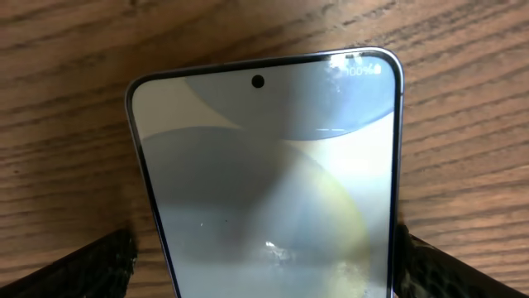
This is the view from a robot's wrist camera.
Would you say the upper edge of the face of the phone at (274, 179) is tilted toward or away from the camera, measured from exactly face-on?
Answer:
Toward the camera
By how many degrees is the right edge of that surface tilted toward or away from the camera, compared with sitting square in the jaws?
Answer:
Toward the camera by 1°
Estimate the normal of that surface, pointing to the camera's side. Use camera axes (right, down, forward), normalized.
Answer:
(-0.02, 0.31, -0.95)
